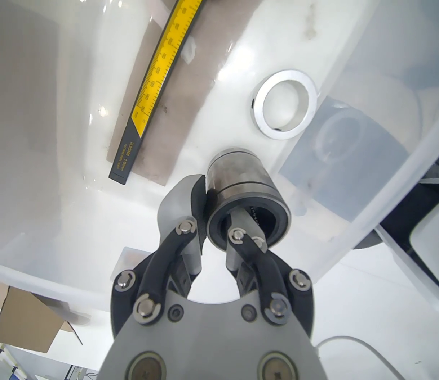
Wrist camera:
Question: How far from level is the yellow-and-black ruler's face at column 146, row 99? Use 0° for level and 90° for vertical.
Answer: 3 degrees

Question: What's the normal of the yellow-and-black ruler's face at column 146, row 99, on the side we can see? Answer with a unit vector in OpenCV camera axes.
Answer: (-0.01, 0.45, -0.89)

